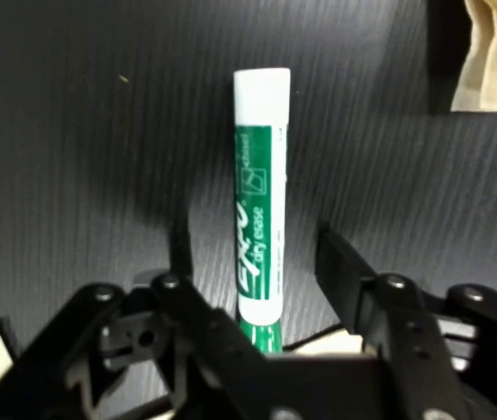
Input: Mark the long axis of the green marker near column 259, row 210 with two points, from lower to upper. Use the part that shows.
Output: column 259, row 352 and column 259, row 69
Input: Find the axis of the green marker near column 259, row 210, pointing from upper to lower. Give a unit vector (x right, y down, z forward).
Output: (0.01, 0.95, 0.31)
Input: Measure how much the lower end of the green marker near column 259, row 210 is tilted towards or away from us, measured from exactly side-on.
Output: 20 degrees away
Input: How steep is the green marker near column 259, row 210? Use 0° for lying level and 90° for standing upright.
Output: 3 degrees
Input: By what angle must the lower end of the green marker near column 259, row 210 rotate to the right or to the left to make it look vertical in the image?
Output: 0 degrees
